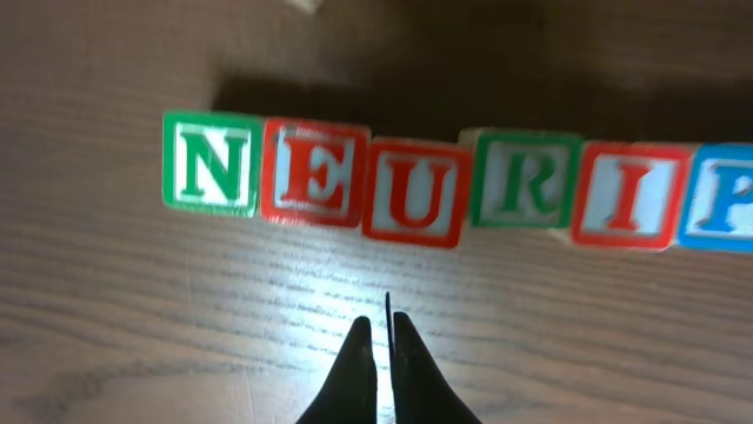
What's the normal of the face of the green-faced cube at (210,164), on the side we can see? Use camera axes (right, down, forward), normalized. (-0.02, 0.21, -0.98)
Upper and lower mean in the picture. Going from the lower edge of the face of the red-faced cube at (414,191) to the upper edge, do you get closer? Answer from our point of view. yes
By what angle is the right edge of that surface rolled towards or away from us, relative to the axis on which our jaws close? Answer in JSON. {"direction": "towards", "degrees": 2}
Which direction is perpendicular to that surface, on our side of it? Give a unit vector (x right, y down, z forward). (-0.03, 0.20, -0.98)
